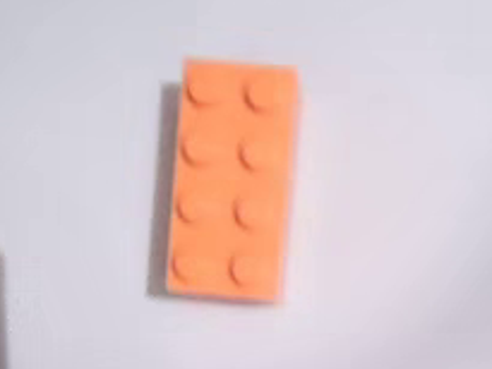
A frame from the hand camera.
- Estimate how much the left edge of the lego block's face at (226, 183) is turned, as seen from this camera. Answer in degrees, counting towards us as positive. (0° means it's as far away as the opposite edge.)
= -2
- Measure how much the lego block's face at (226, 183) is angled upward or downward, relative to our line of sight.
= Up by 15 deg
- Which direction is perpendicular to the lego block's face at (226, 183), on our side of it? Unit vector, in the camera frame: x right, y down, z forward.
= [-0.02, -0.26, -0.97]
